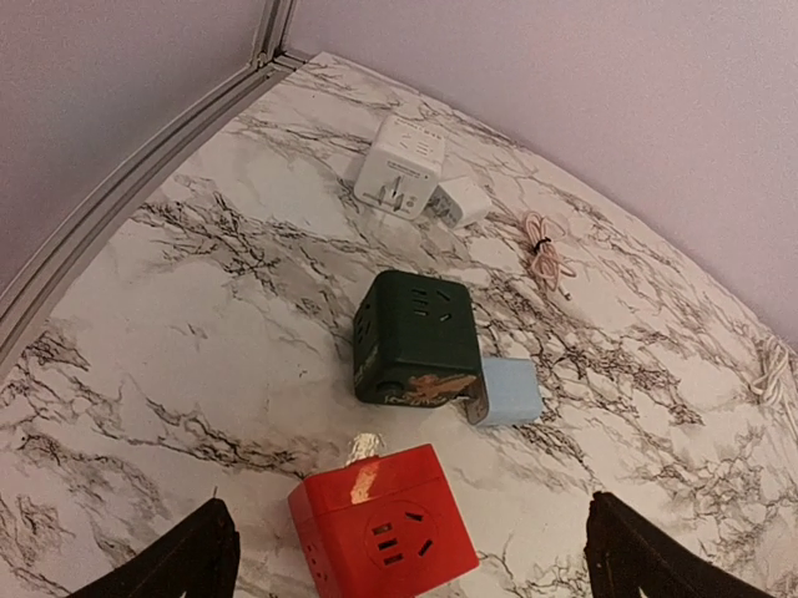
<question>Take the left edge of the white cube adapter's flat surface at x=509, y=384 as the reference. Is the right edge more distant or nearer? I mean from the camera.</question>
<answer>More distant</answer>
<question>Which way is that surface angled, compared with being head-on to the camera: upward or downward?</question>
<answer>Upward</answer>
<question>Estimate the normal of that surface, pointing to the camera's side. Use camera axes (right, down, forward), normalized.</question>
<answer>x=0.35, y=-0.55, z=-0.76</answer>
